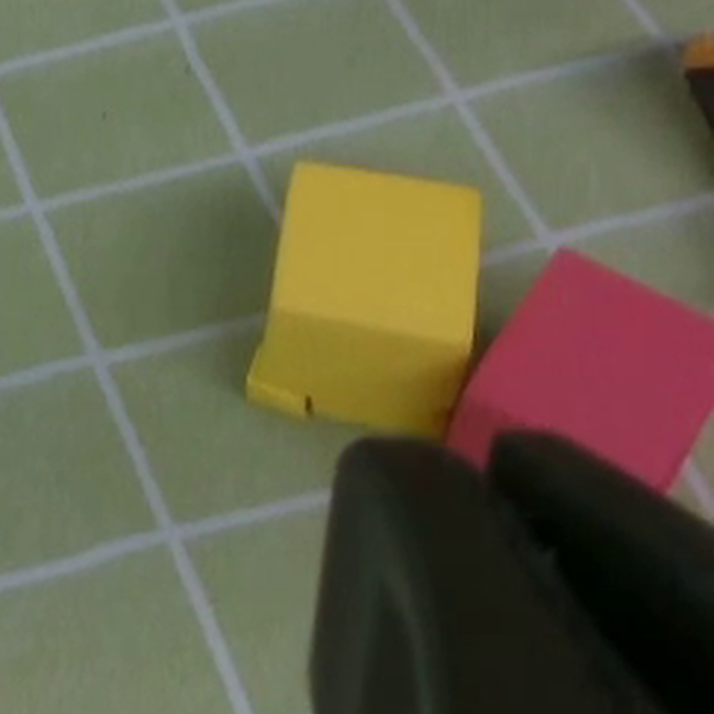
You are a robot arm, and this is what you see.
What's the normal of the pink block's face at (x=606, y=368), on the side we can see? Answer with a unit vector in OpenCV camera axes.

x=0.12, y=-0.46, z=-0.88

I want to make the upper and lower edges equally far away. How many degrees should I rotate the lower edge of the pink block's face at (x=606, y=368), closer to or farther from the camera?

Turn it 28° farther from the camera.

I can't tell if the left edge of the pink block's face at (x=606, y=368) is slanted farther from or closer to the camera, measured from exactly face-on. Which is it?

Closer.

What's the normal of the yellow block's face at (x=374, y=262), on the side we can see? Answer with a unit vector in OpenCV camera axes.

x=0.11, y=-0.49, z=-0.87

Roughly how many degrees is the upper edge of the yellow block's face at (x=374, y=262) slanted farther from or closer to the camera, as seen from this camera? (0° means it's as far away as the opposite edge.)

32° farther.

